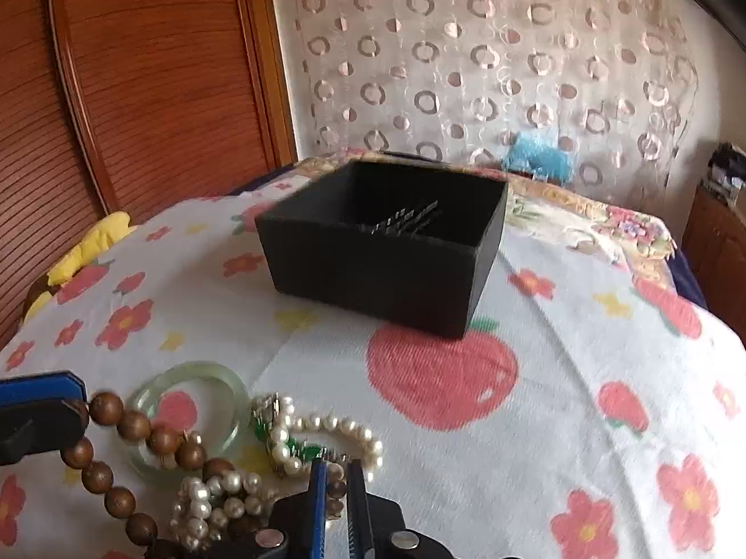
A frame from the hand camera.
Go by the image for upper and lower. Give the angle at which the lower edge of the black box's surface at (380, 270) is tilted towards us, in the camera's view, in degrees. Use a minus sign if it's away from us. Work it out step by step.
Normal (right, down, forward): [-0.43, 0.53, -0.73]
Result: -34
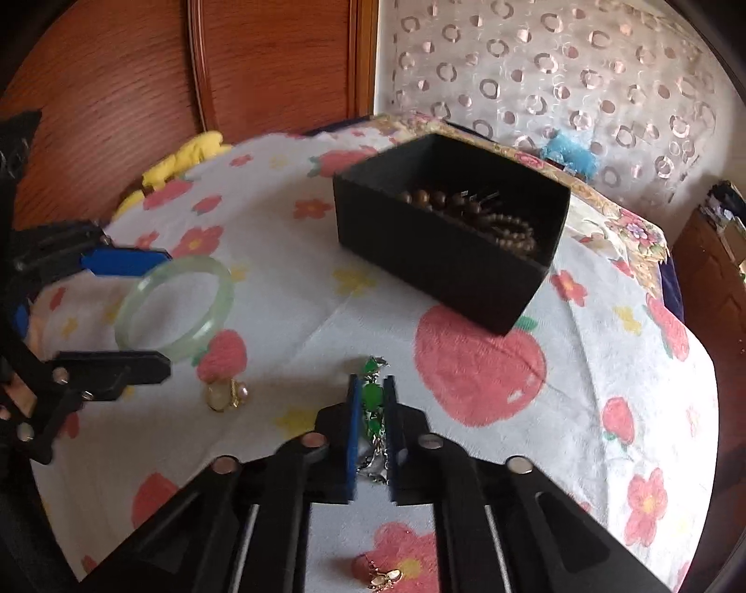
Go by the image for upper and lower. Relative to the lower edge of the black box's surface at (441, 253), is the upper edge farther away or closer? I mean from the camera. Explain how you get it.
Normal (right, down, forward): [-0.61, 0.61, -0.51]
Result: closer
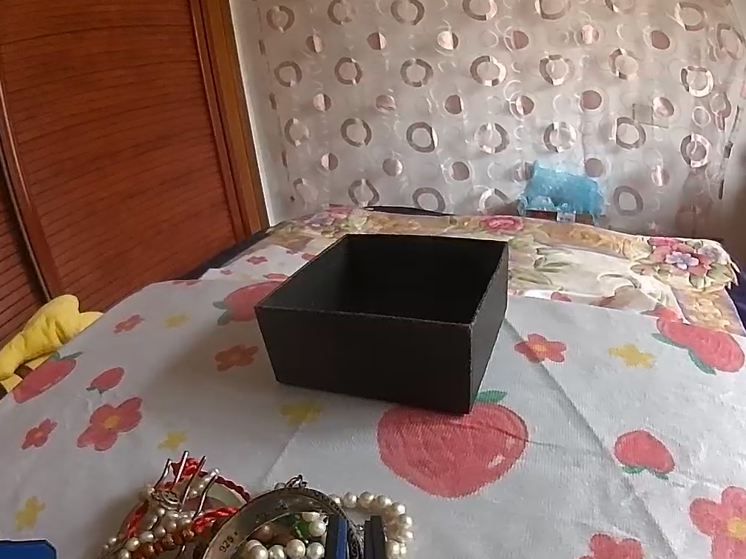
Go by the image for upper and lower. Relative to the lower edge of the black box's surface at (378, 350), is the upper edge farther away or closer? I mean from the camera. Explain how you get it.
Normal (right, down, forward): [-0.38, 0.41, -0.83]
Result: closer
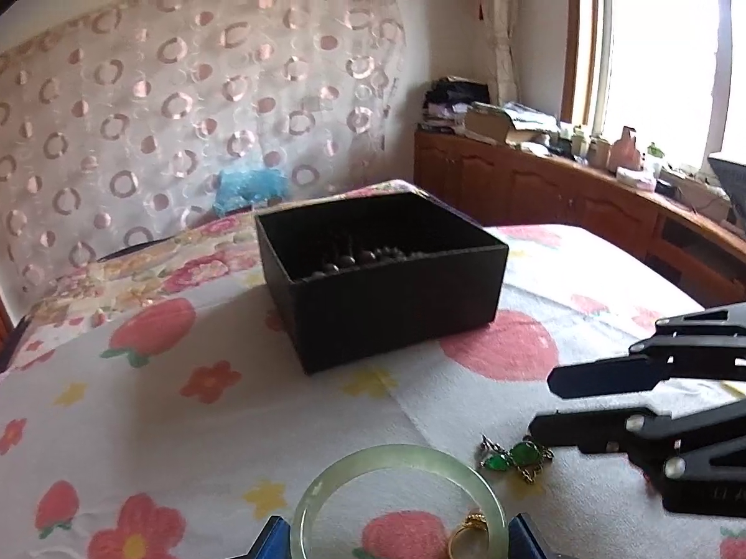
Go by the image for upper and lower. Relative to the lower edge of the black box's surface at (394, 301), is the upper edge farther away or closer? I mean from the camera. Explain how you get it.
Normal (right, down, forward): [0.39, 0.43, -0.81]
Result: closer
